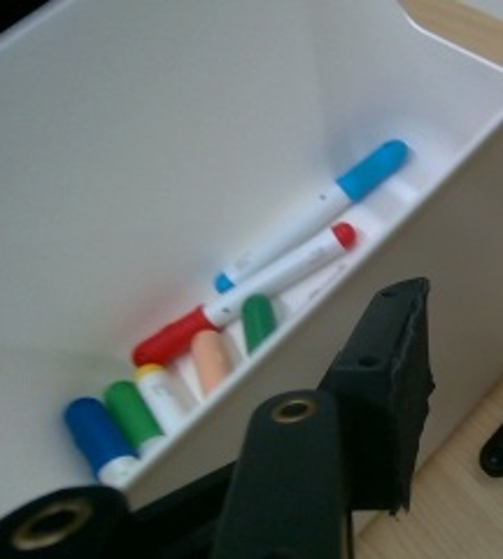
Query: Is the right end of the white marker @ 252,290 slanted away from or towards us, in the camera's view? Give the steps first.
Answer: Ends: right 353,229; left 133,362
Axis, left to right (right, down, forward): [0.81, -0.53, -0.25]
Result: Towards us
